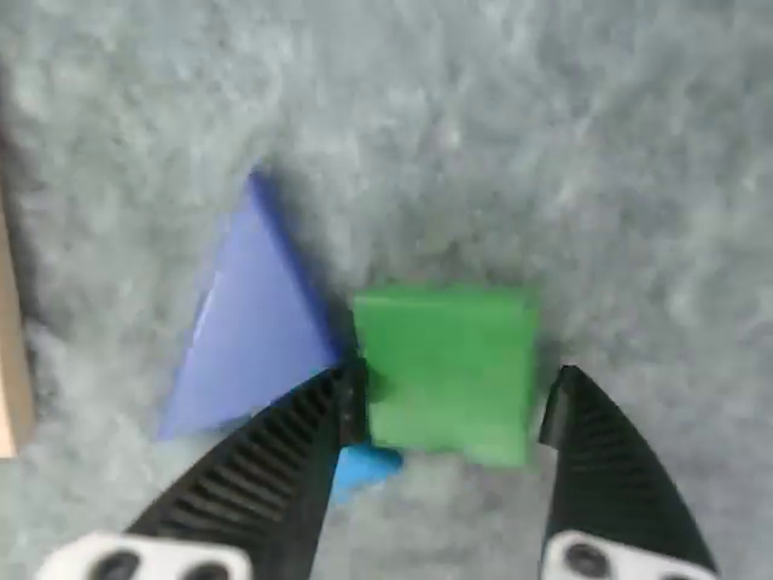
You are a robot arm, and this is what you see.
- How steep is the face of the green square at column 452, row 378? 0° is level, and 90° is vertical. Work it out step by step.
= Normal (right, down, forward): (-0.11, 0.42, -0.90)
Up: (-0.02, 0.42, -0.91)
Result: 5 degrees.
